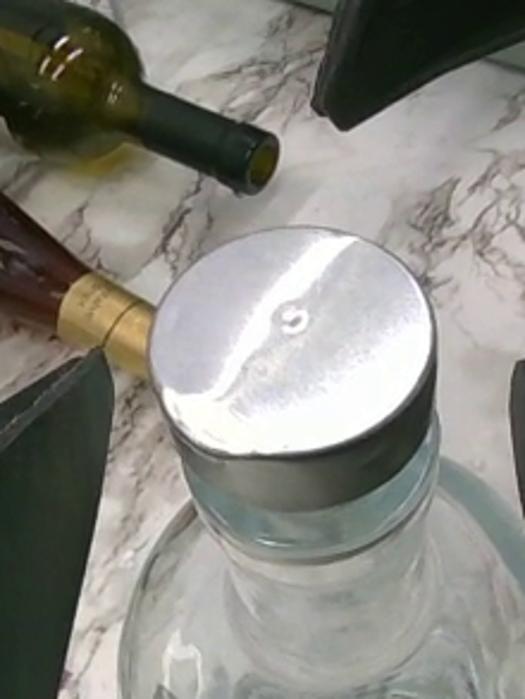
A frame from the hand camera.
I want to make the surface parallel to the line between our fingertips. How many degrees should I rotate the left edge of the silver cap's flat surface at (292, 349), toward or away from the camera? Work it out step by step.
Normal (right, down, forward): x=-0.11, y=-0.53, z=-0.84
Line between the fingertips: x=1.00, y=0.00, z=-0.09
Result: Turn it 2 degrees toward the camera.
